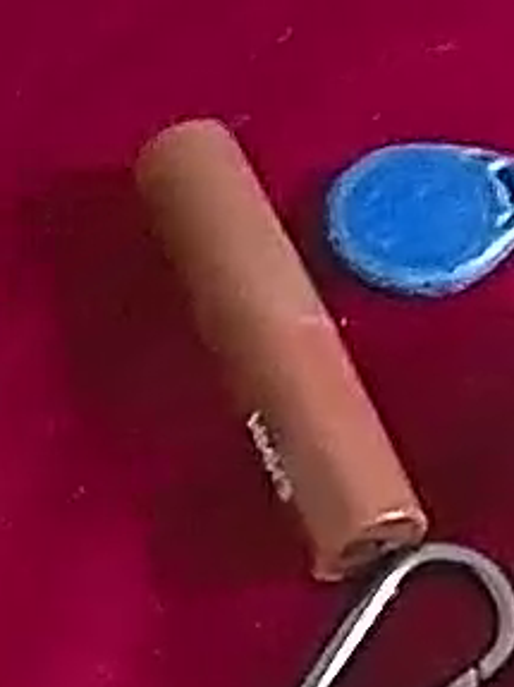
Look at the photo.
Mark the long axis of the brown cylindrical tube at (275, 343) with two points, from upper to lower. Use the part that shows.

(171, 126) and (379, 561)

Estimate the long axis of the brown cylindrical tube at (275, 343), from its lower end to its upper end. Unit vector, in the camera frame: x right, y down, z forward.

[-0.37, -0.78, 0.50]

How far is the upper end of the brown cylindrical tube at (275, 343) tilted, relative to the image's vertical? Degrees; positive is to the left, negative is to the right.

26

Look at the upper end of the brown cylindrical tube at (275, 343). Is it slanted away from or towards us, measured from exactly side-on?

Away

